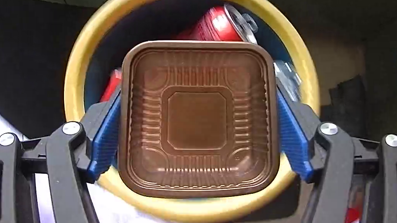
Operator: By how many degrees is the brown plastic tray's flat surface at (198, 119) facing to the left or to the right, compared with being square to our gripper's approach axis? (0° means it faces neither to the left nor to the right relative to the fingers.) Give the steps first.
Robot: Normal (right, down, forward): [0.04, -0.02, -1.00]
Fingers: [-0.01, -0.60, 0.80]
Result: To the right by 2 degrees
